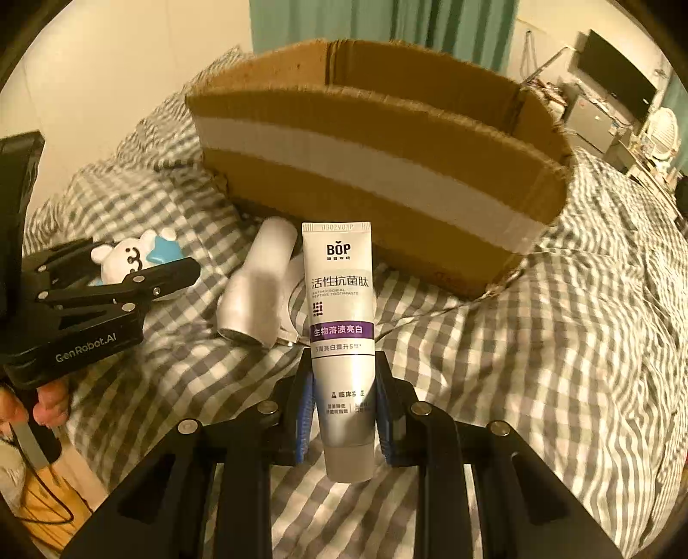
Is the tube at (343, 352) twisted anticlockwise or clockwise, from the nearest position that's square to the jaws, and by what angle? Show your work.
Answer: Ends: upper (333, 220); lower (354, 482)
Axis, lower to upper (right, down, forward): [-0.08, -0.99, 0.09]
Fingers: [0.00, -0.22, 0.98]
Result: anticlockwise by 5°
